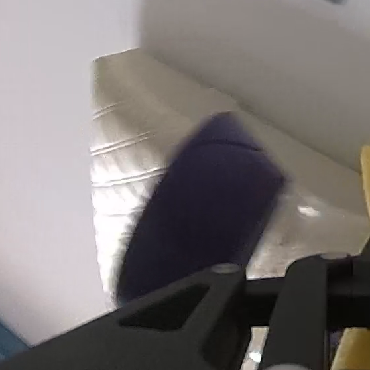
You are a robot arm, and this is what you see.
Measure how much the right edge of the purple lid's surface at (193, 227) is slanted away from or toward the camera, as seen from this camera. toward the camera by 1 degree
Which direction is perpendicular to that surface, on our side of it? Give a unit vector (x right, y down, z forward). x=-0.03, y=-0.03, z=-1.00
